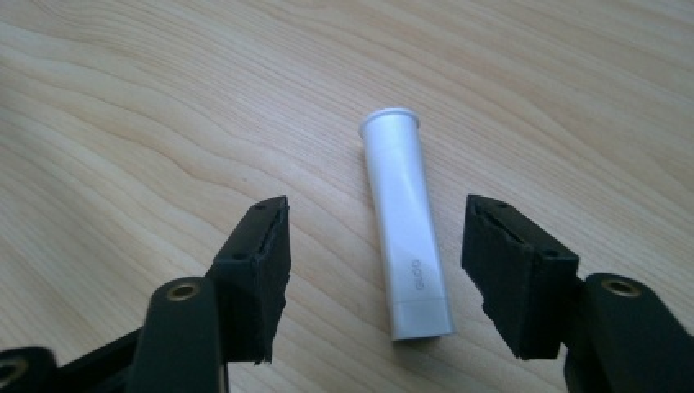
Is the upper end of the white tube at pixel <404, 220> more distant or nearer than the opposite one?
More distant
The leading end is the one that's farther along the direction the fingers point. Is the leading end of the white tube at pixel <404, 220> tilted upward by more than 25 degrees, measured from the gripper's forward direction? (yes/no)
Yes
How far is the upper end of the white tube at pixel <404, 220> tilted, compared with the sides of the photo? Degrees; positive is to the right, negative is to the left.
-9
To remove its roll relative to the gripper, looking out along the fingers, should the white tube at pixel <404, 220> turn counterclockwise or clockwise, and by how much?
Turn it 7 degrees clockwise
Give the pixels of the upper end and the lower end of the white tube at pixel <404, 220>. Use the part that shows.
<386, 108> and <423, 337>
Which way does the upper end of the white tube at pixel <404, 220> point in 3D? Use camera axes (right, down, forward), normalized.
x=-0.09, y=-0.92, z=0.39
